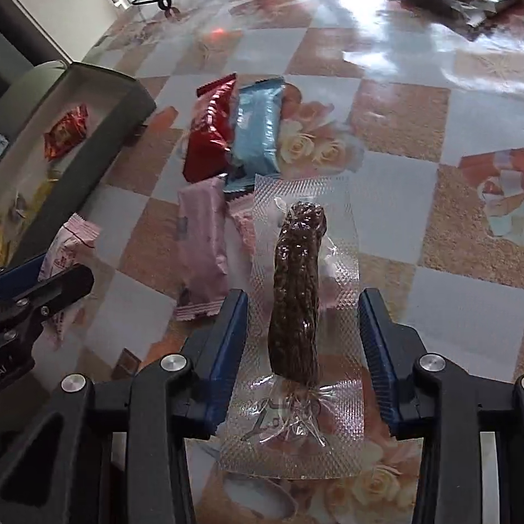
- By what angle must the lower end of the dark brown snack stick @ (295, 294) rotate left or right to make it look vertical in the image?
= turn it right by 4°
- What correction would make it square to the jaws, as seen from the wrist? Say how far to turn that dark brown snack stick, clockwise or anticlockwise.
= turn it anticlockwise by 4°
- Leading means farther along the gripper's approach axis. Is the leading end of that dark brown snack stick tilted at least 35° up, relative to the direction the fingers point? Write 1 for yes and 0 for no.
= 1
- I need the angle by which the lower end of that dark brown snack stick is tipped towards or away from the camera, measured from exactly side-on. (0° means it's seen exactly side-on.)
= towards by 12°
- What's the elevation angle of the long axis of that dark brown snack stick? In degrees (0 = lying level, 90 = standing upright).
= 1°
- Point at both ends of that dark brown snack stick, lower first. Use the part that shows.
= (289, 386) and (301, 201)
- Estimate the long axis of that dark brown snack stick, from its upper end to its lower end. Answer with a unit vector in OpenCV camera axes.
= (-0.10, 0.95, -0.28)
